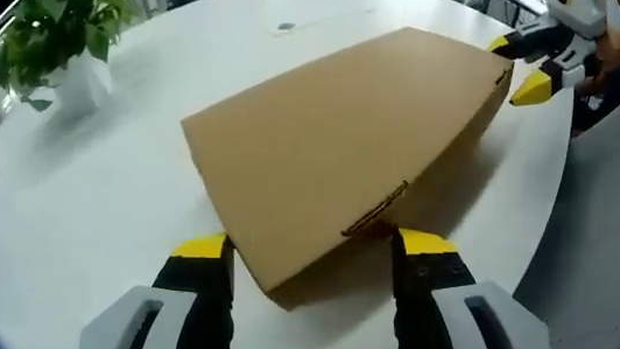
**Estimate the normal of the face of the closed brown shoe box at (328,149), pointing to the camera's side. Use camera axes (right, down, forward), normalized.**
(-0.14, -0.62, -0.77)

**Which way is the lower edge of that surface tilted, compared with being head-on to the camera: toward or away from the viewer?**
toward

